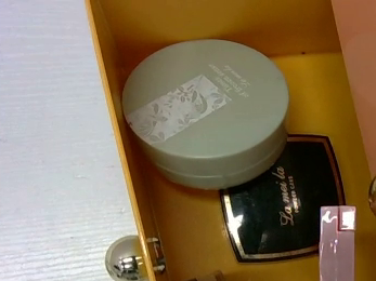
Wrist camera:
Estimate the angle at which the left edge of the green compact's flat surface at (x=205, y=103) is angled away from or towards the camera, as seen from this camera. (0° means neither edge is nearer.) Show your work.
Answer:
Normal (right, down, forward): x=-0.09, y=-0.59, z=-0.80
Result: 4 deg away
